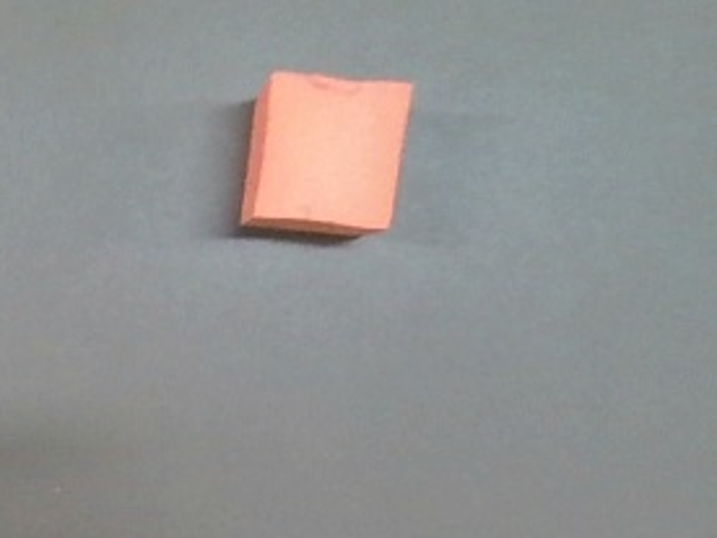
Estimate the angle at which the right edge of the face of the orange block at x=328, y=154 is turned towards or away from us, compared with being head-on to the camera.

Away by 8 degrees.

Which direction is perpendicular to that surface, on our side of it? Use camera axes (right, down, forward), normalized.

(0.16, -0.02, -0.99)

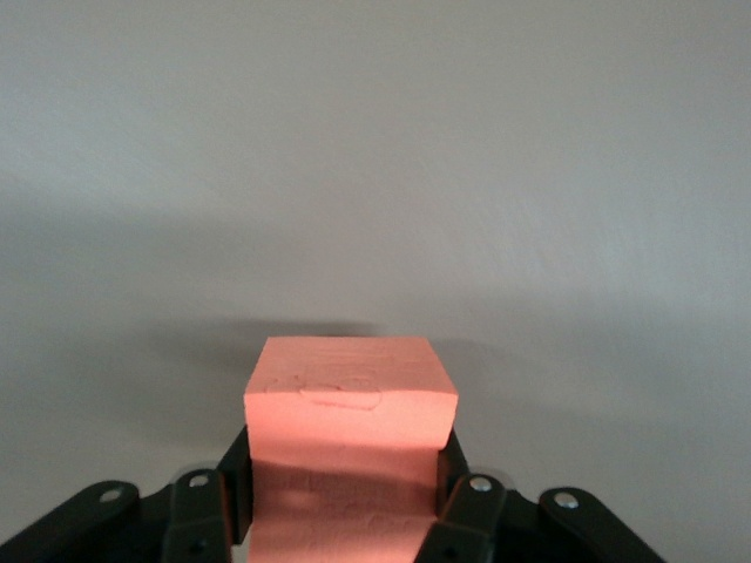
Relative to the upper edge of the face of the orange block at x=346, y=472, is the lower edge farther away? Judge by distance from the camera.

Yes.

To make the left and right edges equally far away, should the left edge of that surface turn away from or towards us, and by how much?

Turn it away from us by 2 degrees.

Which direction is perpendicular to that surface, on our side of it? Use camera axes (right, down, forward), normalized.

(0.08, 0.21, -0.97)

